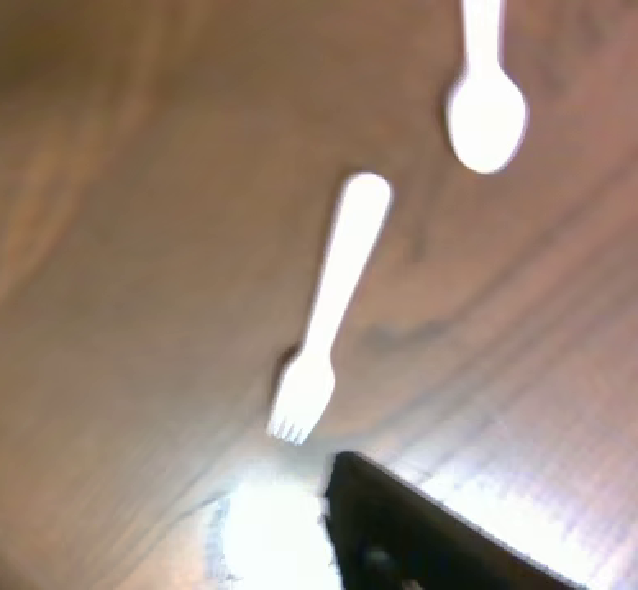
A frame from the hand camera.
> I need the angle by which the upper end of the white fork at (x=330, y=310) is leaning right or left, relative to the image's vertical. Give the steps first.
Ends: upper (x=372, y=173); lower (x=288, y=441)
Result: 17 degrees right
